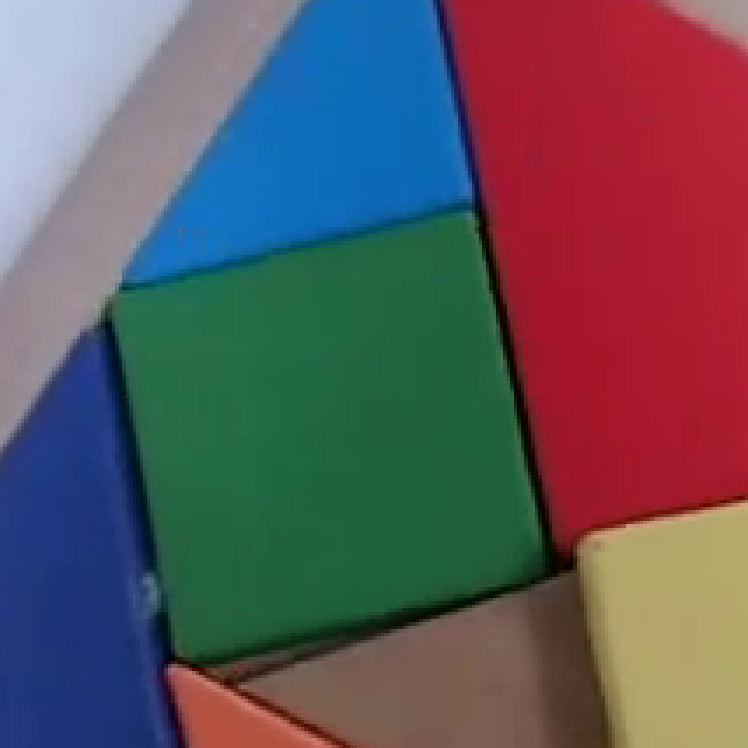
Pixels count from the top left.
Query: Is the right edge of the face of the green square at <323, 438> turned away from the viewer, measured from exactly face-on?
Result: no
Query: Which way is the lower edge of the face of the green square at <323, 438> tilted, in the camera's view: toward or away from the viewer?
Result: toward
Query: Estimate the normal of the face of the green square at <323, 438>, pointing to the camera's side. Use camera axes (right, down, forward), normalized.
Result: [-0.24, -0.21, -0.95]
